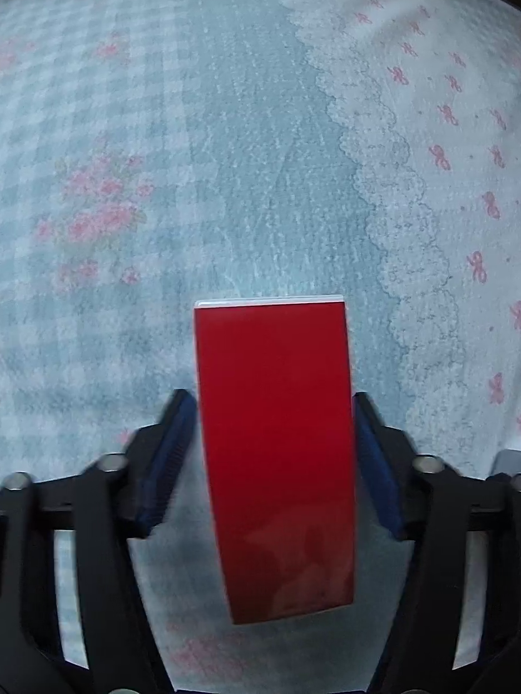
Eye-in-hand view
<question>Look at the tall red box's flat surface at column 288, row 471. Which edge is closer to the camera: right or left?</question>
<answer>left</answer>
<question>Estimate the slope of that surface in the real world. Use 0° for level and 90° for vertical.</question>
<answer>2°</answer>
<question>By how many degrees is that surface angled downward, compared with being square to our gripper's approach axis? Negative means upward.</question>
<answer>-23</answer>
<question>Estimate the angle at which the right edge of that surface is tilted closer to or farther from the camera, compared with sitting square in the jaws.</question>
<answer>6° farther</answer>
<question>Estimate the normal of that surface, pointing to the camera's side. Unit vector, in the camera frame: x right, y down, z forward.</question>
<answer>[0.09, -0.04, -0.99]</answer>
